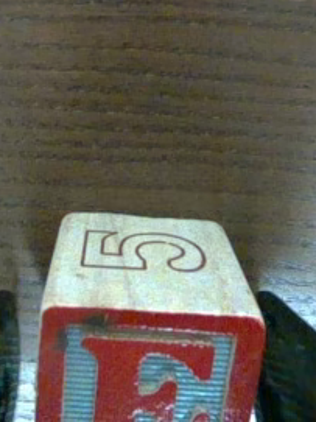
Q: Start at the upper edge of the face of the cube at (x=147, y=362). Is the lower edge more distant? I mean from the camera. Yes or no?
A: Yes.
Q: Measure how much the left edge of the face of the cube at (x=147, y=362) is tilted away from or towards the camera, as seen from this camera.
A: 5° towards.
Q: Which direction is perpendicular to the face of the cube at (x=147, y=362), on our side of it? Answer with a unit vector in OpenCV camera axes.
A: x=0.09, y=0.36, z=-0.93
